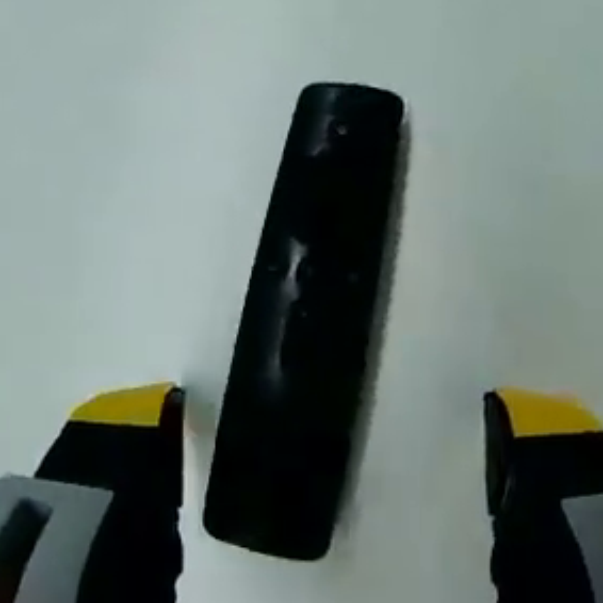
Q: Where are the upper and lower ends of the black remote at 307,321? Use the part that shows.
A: 352,84 and 264,553
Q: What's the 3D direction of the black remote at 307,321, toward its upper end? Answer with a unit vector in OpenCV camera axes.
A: (0.19, -0.98, 0.11)
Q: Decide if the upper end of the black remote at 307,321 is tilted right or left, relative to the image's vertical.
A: right
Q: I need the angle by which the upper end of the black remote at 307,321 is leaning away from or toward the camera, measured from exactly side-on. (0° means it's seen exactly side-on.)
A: 5° away from the camera
